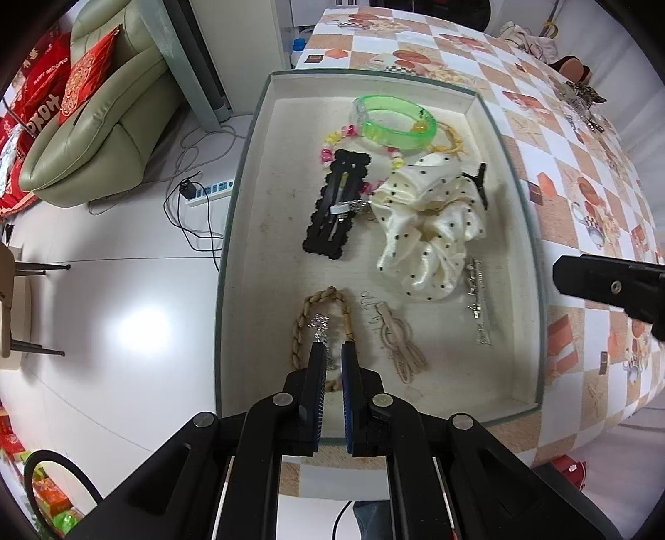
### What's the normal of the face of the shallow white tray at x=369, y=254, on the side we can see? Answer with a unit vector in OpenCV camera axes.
x=-0.01, y=-0.26, z=-0.97

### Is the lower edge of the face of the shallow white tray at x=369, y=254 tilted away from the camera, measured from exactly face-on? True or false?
False

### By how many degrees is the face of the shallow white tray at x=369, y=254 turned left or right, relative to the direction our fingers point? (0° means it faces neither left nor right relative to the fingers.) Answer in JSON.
{"direction": "left", "degrees": 1}

